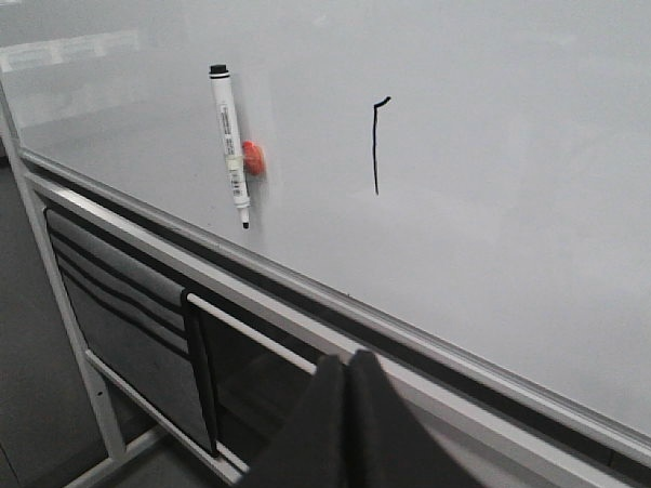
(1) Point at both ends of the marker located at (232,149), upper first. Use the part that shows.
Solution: (217,64) and (246,228)
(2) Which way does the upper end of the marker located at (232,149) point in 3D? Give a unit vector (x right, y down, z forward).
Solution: x=-0.09, y=-0.91, z=-0.41
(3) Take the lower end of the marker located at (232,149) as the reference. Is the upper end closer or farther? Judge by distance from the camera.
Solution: Closer.
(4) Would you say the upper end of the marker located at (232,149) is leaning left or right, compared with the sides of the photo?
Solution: Left.
